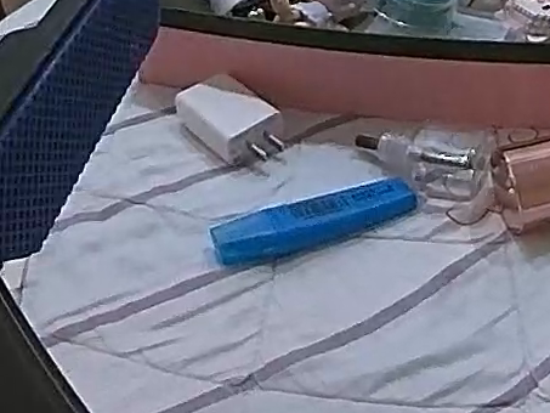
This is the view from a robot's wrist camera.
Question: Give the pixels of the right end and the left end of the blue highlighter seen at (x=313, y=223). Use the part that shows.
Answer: (x=414, y=190) and (x=212, y=251)

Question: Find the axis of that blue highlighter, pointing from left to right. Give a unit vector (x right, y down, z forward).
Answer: (0.93, -0.30, 0.19)

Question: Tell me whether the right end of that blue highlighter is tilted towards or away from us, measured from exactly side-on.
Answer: away

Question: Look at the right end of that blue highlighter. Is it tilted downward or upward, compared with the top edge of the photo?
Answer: up

